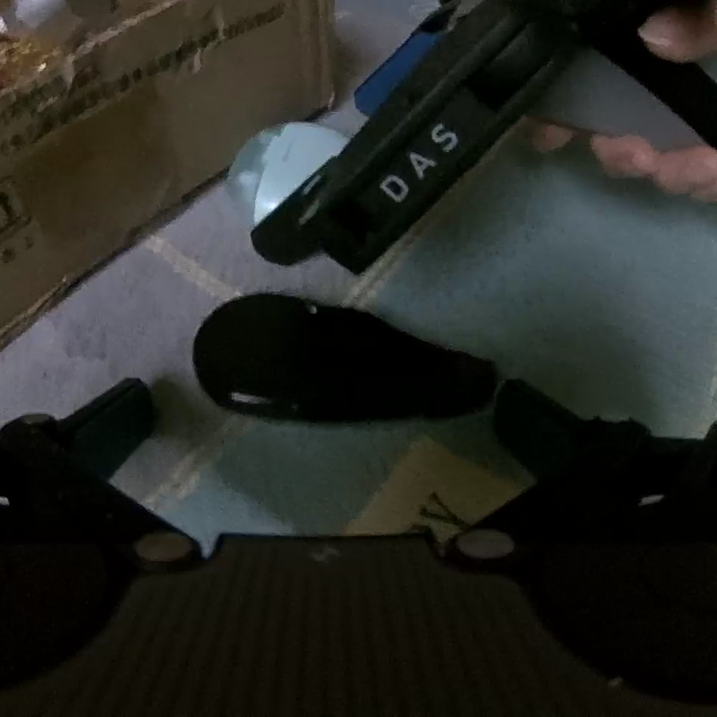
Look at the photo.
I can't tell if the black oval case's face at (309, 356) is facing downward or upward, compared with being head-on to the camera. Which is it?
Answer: upward
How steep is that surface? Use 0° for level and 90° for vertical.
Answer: 2 deg
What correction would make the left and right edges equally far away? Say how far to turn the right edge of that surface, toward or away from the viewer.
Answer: 0 deg
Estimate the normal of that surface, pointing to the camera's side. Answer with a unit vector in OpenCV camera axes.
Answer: [0.06, -0.58, -0.81]
